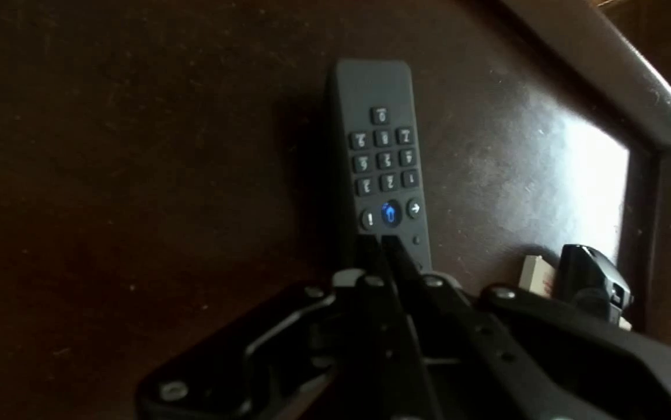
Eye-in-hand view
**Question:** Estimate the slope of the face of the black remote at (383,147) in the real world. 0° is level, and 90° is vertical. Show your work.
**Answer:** Normal (right, down, forward): [0.47, -0.06, -0.88]
Up: [0.56, -0.06, -0.82]
Result: 6°.

